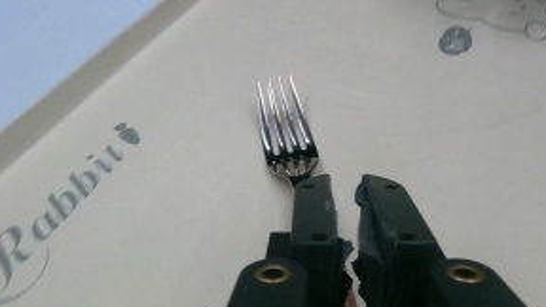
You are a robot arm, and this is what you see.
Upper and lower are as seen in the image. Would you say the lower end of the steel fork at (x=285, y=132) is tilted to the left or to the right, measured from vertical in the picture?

Right.

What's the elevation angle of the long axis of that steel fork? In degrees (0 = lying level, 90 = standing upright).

1 degree.

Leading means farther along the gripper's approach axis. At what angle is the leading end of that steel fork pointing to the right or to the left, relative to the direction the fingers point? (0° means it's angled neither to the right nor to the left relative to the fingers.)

17 degrees left.

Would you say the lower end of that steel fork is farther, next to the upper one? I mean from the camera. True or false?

False.

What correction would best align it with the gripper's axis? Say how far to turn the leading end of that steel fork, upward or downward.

Turn it 35 degrees down.

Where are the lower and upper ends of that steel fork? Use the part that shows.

(x=300, y=183) and (x=268, y=79)

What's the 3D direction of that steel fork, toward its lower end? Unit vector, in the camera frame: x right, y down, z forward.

(0.17, 0.65, -0.74)

